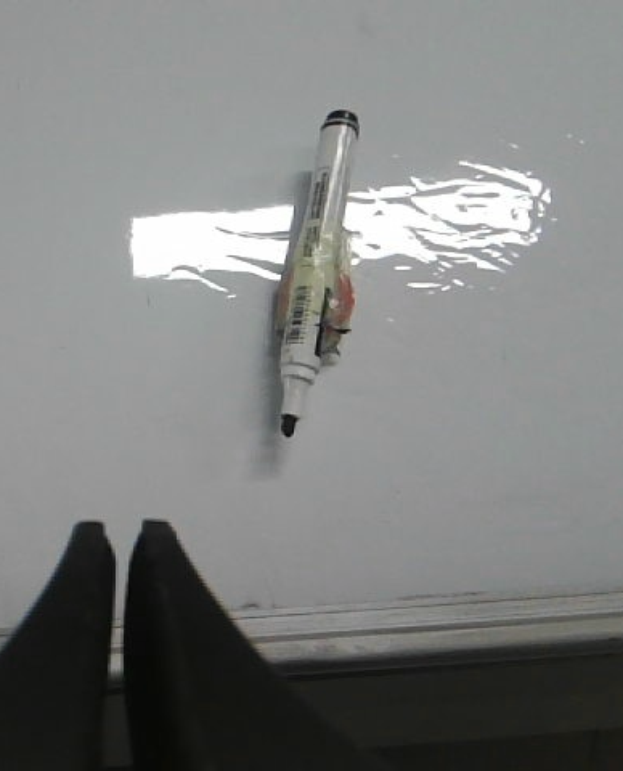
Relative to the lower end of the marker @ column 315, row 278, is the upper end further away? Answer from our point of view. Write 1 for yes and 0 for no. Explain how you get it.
Ends: upper column 342, row 109; lower column 291, row 436
Axis, lower to upper (right, down, forward): (0.14, -0.95, 0.27)
Result: 1
